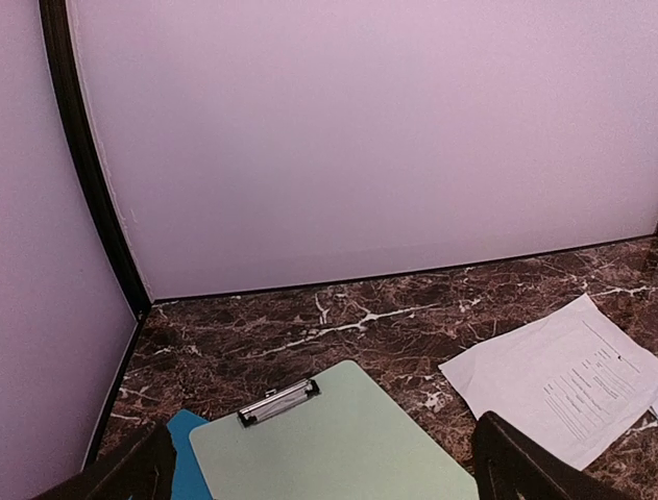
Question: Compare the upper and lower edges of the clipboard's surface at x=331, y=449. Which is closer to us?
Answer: lower

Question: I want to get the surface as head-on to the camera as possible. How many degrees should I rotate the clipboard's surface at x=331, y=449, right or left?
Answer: turn it right by 3°

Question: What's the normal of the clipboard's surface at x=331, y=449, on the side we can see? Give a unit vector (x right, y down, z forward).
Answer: x=-0.05, y=-0.87, z=-0.50

